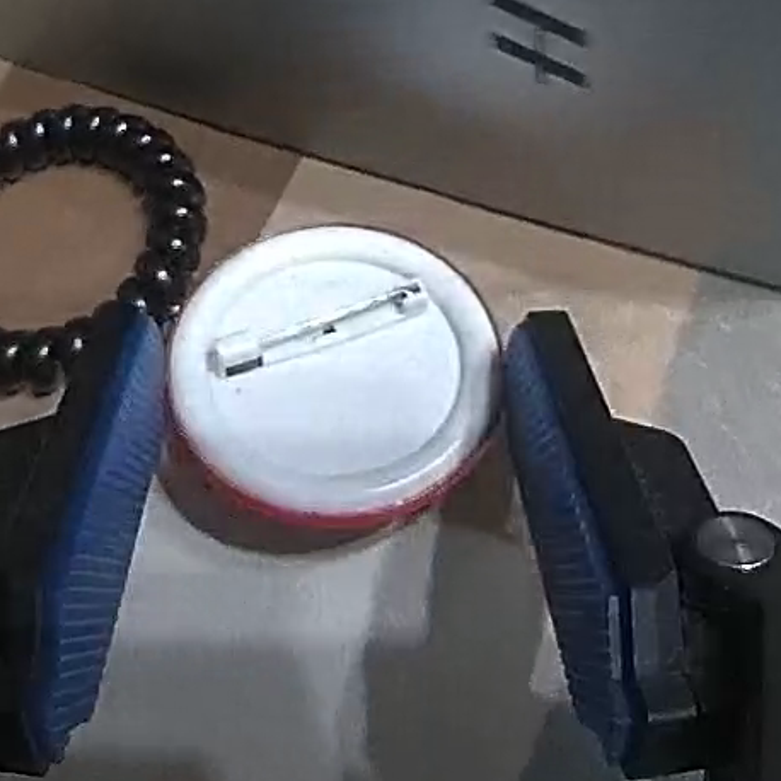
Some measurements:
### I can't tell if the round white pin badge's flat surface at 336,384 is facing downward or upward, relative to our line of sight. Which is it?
Upward

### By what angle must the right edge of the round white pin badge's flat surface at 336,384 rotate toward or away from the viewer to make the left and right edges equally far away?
Turn it away from the viewer by 5°

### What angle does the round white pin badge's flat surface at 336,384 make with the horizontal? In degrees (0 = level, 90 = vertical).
7°

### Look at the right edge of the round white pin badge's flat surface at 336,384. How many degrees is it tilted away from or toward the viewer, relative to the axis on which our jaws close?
Toward the viewer by 5°

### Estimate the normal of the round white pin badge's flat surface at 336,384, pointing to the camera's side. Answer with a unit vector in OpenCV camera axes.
x=-0.03, y=-0.33, z=-0.94

